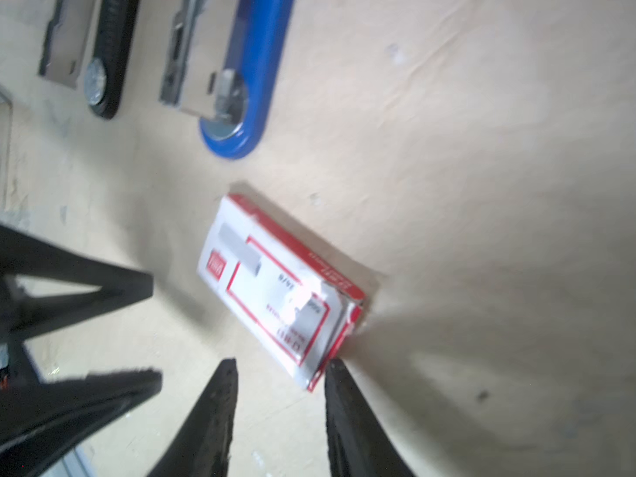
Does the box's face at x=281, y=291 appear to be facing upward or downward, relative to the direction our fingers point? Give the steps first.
Normal (right, down, forward): [-0.44, 0.06, -0.90]
Fingers: [-0.12, -0.52, 0.85]
Result: Up
